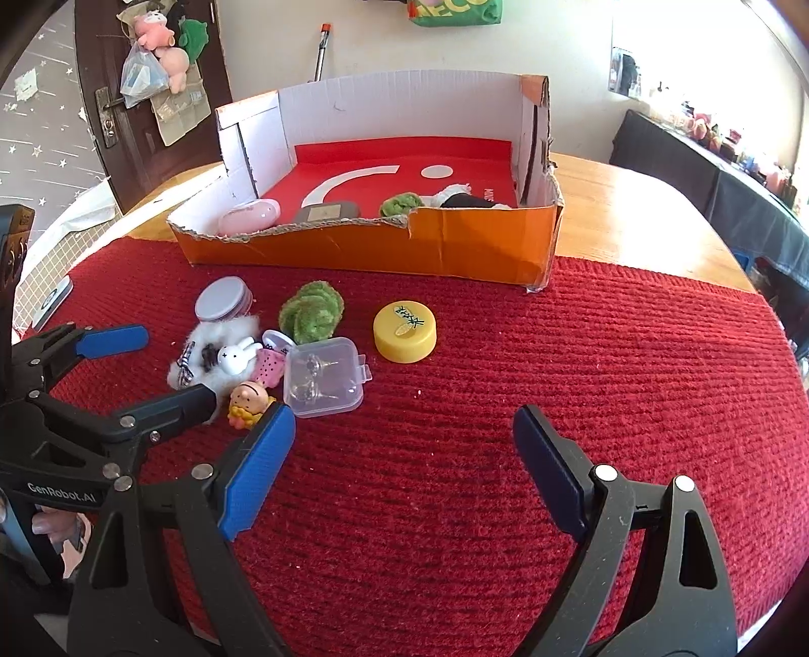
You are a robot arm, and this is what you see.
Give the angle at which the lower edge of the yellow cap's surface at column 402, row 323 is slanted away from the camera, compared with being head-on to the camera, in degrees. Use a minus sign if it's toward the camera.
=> -40
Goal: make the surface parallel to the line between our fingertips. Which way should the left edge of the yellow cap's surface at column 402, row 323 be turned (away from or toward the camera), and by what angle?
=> Turn it toward the camera by 5 deg.
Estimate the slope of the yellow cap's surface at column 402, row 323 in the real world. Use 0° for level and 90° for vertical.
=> 2 deg.
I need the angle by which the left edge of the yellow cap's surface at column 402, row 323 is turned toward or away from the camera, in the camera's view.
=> Away from the camera by 6 deg.
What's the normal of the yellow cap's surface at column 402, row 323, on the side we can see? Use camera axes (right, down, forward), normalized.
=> (-0.07, -0.63, -0.77)
